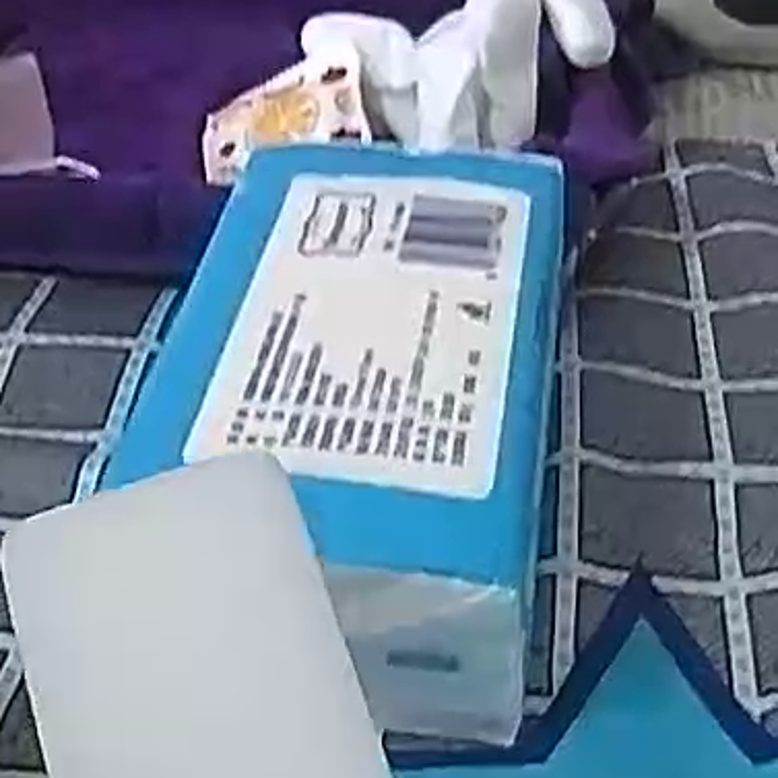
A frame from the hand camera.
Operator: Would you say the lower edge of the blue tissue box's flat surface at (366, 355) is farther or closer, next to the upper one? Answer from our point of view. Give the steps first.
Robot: Normal (right, down, forward): x=-0.02, y=-0.75, z=-0.66
Result: Closer
